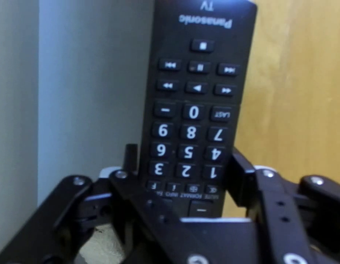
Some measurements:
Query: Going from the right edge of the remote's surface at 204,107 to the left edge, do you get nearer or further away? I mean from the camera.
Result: Nearer
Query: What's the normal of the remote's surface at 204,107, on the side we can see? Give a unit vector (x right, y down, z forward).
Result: (0.16, 0.20, -0.97)
